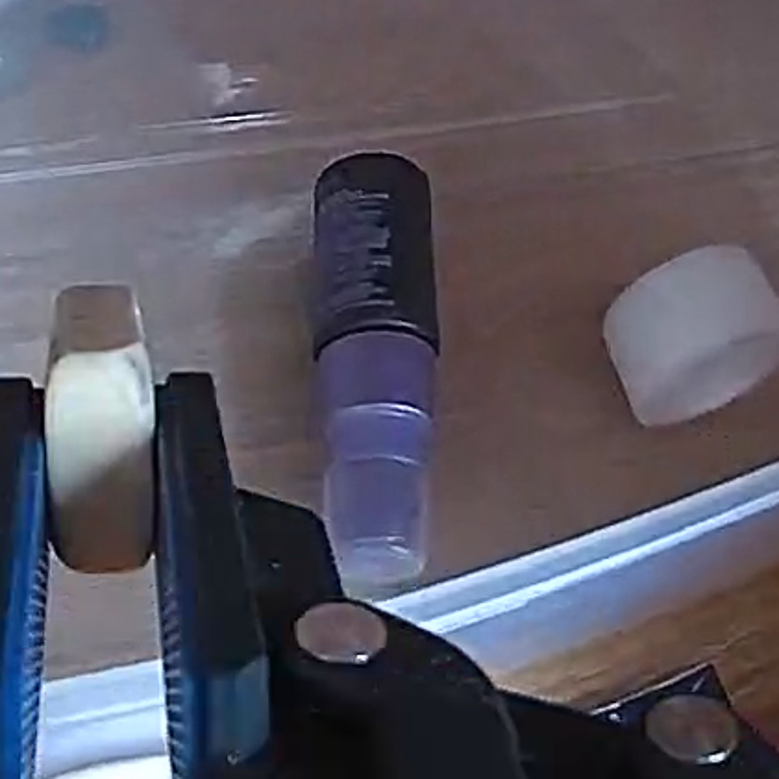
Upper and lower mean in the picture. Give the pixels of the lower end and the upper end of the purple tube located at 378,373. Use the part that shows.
376,593 and 372,152
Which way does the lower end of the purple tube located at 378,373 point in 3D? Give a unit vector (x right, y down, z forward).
[0.02, 0.93, -0.38]
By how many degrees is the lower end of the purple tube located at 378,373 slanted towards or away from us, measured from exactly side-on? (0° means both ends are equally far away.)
towards by 24°
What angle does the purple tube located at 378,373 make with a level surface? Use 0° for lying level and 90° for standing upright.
9°
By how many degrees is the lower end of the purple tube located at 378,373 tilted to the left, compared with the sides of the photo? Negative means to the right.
-1
